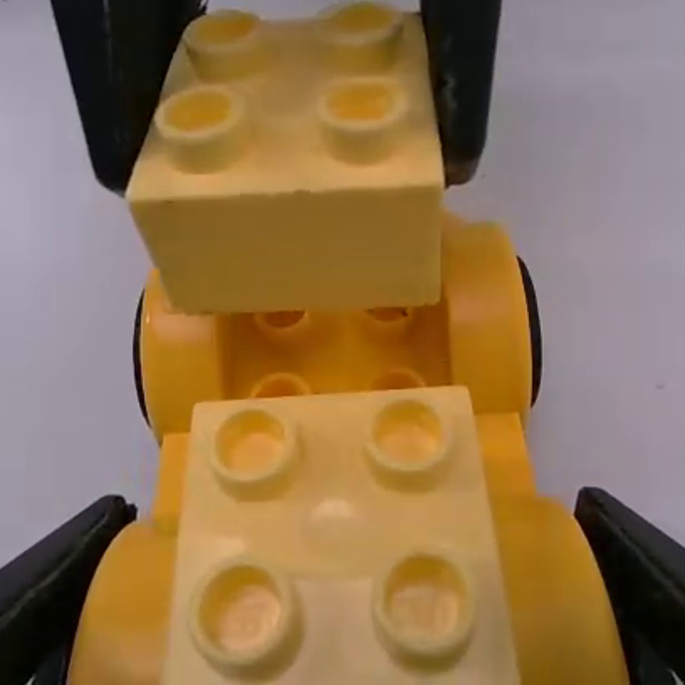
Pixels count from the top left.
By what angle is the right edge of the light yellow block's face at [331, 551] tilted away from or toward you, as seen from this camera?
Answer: 5° toward
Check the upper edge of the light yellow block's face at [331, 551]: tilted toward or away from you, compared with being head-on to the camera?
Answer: away
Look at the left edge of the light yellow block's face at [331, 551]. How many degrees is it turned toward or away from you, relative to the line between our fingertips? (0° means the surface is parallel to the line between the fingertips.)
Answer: 2° away
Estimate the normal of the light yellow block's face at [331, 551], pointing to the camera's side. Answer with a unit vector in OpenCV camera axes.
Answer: (-0.06, -0.58, -0.81)
